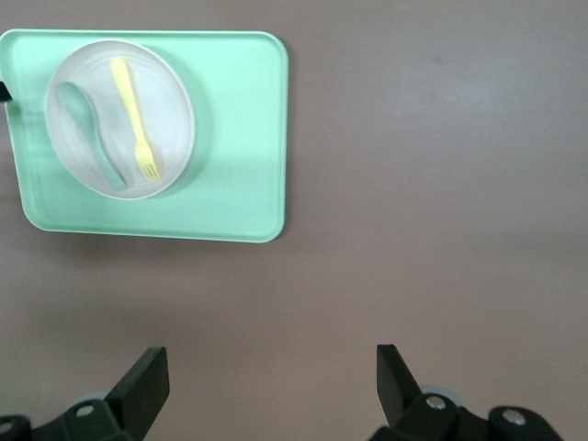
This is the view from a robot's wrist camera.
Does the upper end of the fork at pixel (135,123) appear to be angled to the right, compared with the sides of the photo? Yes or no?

No

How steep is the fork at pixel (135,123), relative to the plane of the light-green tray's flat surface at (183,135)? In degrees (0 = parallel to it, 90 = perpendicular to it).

1°

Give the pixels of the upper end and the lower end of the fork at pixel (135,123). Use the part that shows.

(116,57) and (152,182)

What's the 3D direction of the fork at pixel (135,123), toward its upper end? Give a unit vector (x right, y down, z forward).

(-0.21, -0.96, -0.21)

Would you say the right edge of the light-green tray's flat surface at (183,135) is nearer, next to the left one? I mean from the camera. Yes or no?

Yes

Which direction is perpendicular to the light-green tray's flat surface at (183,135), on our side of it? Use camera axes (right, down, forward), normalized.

(-0.09, 0.25, -0.96)

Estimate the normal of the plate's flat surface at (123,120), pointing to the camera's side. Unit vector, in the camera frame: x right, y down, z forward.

(-0.06, 0.25, -0.97)

